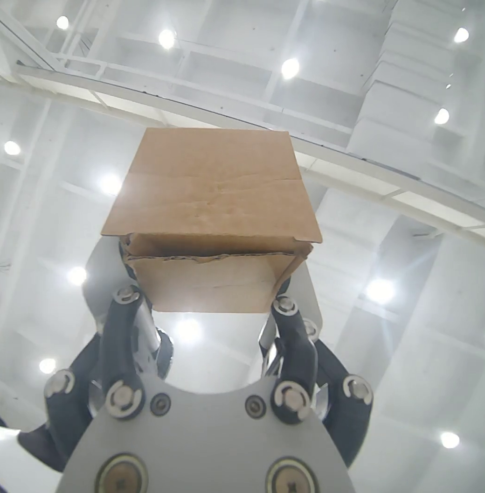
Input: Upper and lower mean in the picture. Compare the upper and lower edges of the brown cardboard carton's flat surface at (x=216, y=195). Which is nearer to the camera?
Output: lower
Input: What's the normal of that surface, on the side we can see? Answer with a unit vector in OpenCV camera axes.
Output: [0.09, -0.48, -0.87]
